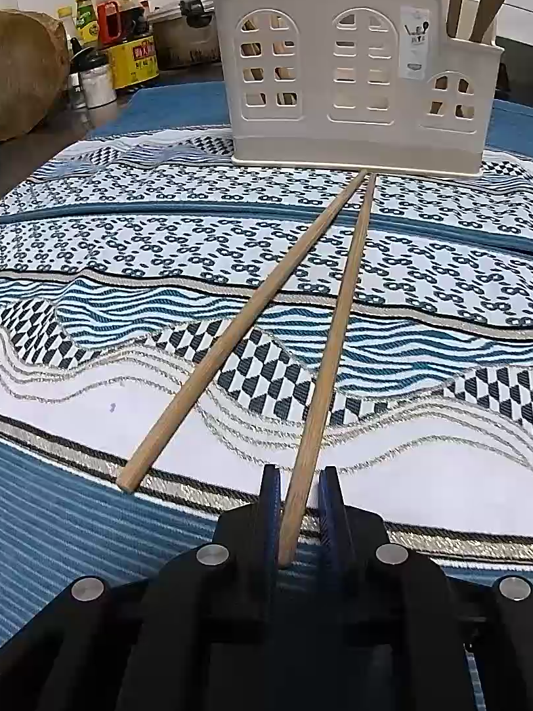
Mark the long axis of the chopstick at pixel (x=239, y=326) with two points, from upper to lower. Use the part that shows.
(x=366, y=171) and (x=122, y=489)
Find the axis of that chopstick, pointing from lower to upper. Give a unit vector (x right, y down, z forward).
[0.49, -0.72, 0.49]
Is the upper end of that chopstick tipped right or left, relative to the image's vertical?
right
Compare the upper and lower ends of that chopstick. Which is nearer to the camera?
lower
